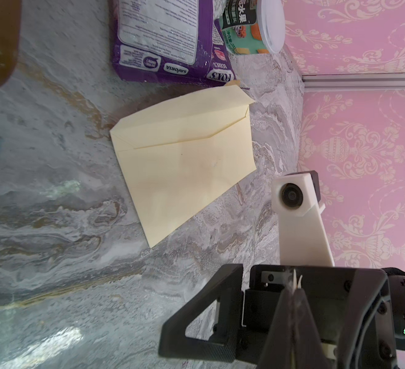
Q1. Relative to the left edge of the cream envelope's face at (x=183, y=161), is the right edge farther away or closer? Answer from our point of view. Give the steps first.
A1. Normal (right, down, forward): [0.75, 0.11, -0.65]
Result: farther away

